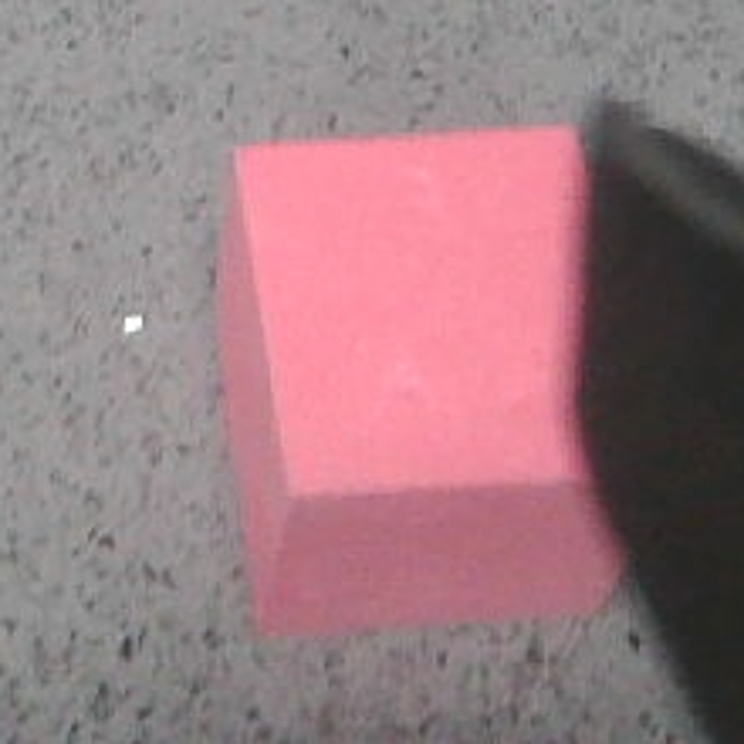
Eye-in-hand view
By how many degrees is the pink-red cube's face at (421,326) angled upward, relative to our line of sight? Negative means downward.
27
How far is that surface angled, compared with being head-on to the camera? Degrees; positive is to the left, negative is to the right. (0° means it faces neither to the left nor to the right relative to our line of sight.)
-9
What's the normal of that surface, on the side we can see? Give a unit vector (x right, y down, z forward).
(0.12, -0.42, -0.90)
